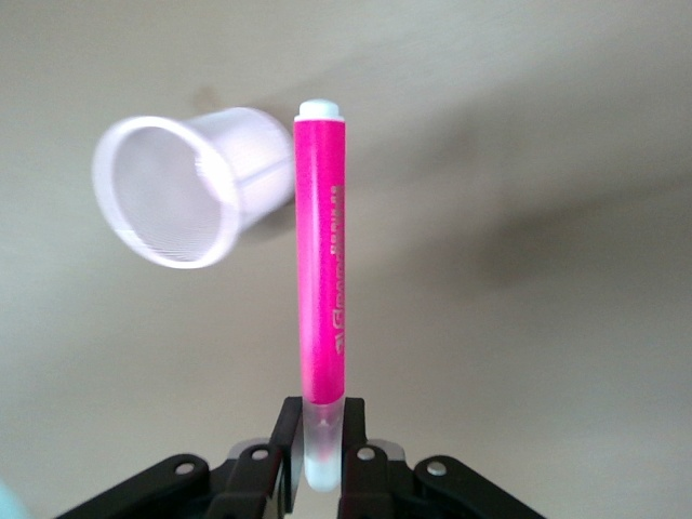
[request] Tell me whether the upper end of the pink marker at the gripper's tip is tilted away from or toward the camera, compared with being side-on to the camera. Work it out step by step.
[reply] Ends: upper (317, 99); lower (326, 490)
Axis, lower to upper (right, down, forward): (-0.01, -0.97, -0.24)
Result: Toward the camera.
